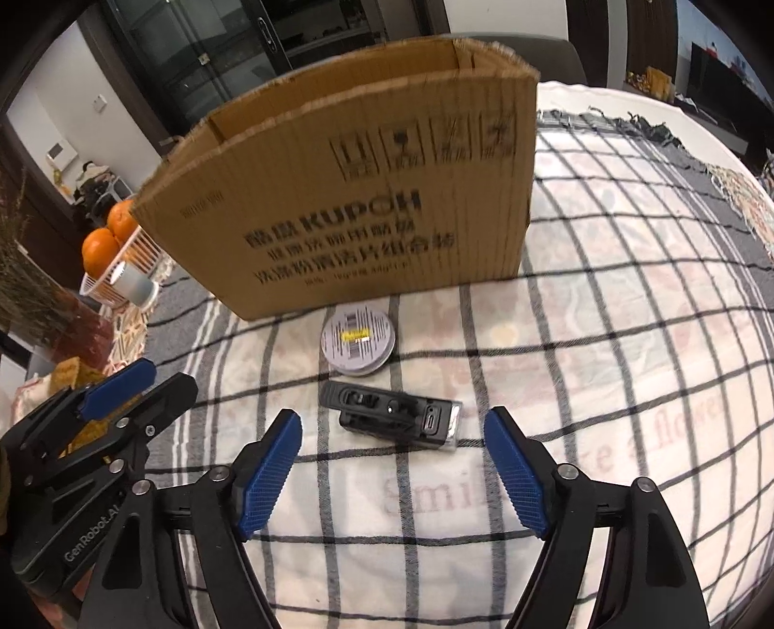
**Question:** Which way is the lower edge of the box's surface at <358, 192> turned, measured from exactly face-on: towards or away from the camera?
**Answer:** Away from the camera.

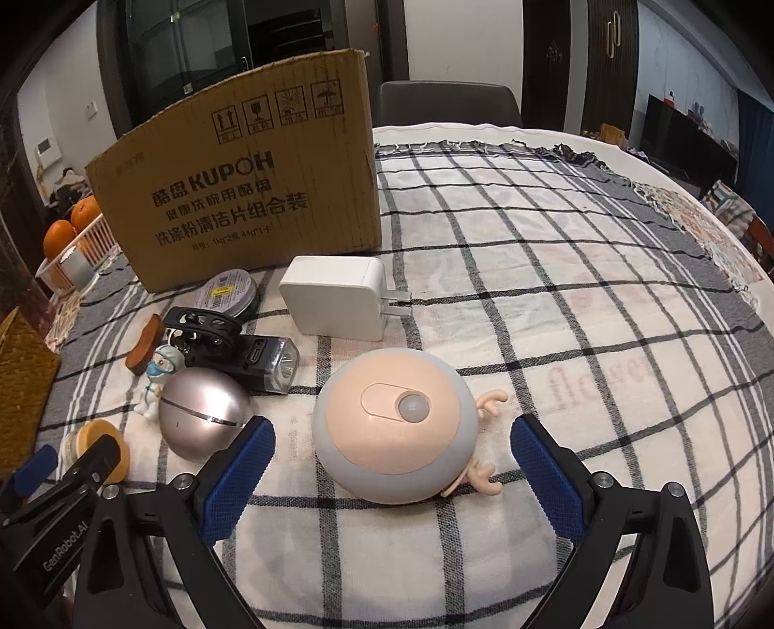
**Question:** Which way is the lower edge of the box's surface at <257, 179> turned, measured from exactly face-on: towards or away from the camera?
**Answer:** Away from the camera.

